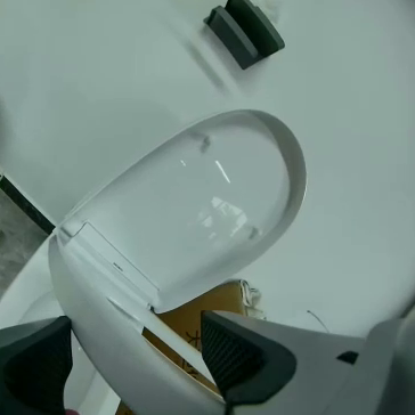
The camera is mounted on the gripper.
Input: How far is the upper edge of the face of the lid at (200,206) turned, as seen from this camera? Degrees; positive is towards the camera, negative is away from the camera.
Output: 23
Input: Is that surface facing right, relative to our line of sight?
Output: Yes.
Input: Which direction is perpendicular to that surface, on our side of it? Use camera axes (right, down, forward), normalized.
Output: (0.27, 0.38, -0.88)
